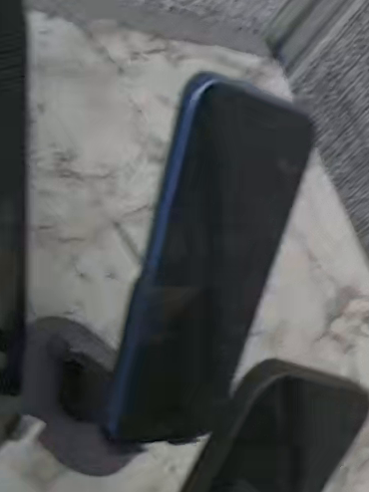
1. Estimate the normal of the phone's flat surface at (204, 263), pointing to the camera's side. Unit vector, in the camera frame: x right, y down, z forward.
(0.57, 0.41, -0.72)
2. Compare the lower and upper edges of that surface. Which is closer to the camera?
the upper edge
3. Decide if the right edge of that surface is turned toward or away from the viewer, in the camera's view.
away from the viewer
